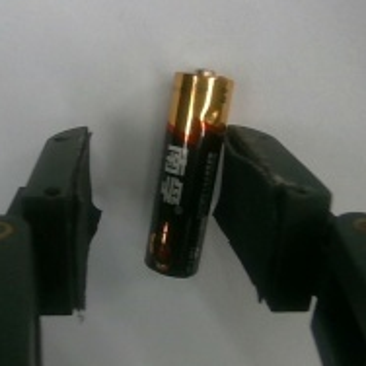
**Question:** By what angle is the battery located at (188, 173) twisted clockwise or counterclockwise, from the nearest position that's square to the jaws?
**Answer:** Clockwise by 8°.

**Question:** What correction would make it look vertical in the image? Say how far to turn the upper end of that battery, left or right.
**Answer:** Turn it left by 9°.

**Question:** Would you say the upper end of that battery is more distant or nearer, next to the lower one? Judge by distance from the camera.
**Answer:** Nearer.

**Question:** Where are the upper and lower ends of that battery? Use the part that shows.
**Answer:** (205, 70) and (170, 275)

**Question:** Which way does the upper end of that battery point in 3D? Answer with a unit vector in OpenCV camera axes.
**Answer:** (0.16, -0.97, -0.18)

